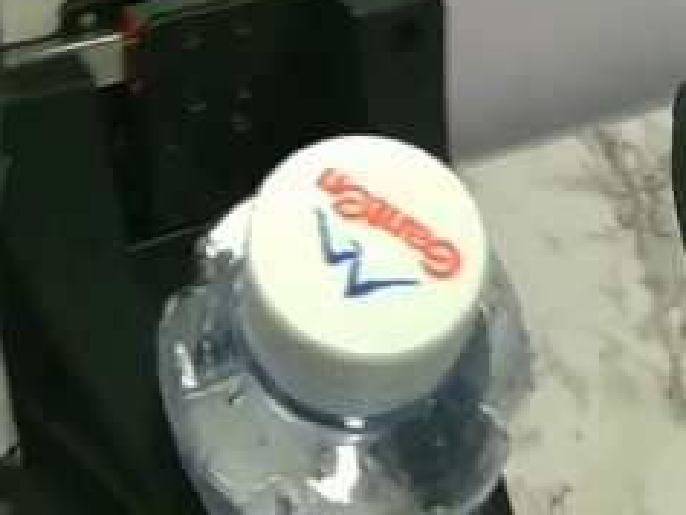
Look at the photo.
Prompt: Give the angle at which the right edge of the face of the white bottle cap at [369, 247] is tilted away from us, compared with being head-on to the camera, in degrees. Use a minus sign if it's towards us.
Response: 8

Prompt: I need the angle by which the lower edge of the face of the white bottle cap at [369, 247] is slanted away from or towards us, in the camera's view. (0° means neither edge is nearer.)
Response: Towards by 22°

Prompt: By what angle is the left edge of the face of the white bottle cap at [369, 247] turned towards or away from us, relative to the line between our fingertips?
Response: Towards by 9°

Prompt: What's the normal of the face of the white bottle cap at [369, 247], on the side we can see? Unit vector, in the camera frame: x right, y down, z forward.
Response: (0.11, -0.37, -0.92)

